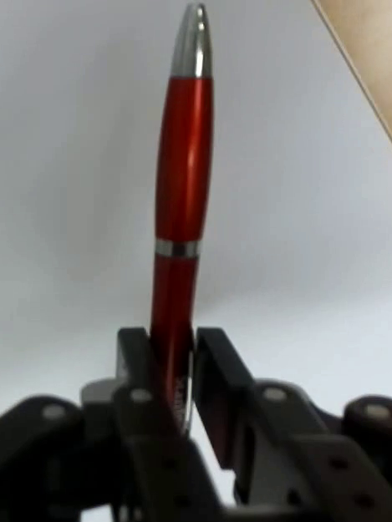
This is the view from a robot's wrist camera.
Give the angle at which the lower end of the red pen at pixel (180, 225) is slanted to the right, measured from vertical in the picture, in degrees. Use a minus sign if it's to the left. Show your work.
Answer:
Ends: lower (167, 426); upper (194, 4)
Result: -4
